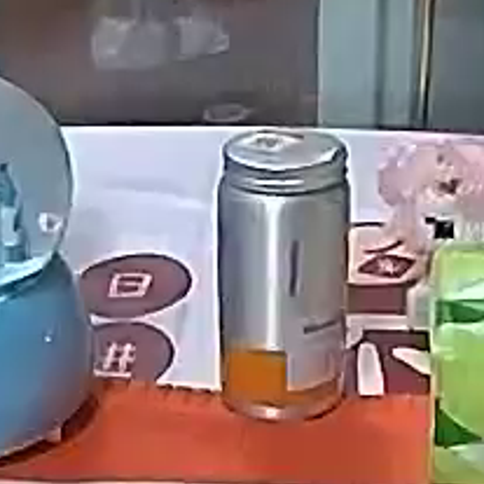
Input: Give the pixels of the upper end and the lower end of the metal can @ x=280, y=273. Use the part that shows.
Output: x=284, y=129 and x=278, y=417
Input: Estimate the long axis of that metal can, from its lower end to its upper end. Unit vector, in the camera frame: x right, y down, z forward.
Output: (0.00, -0.94, -0.34)
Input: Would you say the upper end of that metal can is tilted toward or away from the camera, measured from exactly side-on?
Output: toward the camera
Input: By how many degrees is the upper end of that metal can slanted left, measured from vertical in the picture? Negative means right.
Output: -1
